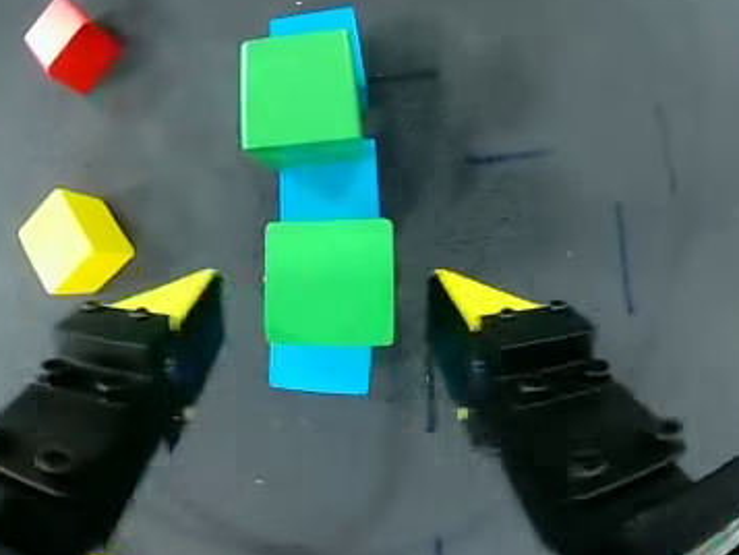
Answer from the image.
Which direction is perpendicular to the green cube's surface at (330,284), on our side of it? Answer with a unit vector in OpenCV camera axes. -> [-0.03, 0.06, -1.00]
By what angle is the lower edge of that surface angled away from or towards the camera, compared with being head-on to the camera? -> away by 4 deg
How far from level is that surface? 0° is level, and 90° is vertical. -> 0 deg
